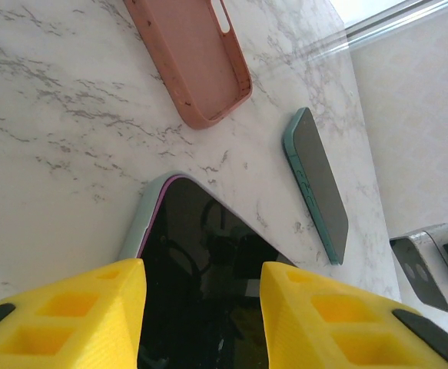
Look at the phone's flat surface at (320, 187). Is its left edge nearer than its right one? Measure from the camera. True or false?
true

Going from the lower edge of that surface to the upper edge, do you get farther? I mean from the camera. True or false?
true

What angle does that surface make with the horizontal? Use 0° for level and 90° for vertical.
2 degrees

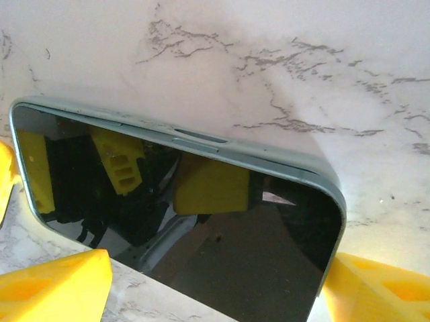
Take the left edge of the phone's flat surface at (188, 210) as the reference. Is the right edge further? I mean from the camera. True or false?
false

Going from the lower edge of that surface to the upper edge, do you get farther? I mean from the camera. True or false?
false

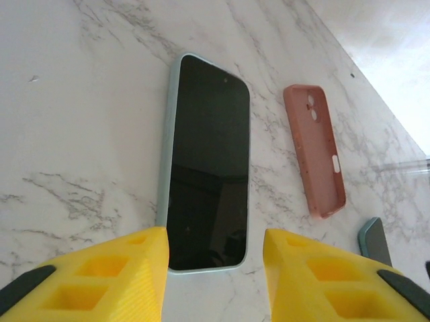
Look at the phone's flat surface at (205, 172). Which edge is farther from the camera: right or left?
the right edge

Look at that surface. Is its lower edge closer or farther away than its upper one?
closer

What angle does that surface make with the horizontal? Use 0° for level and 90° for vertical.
1 degree

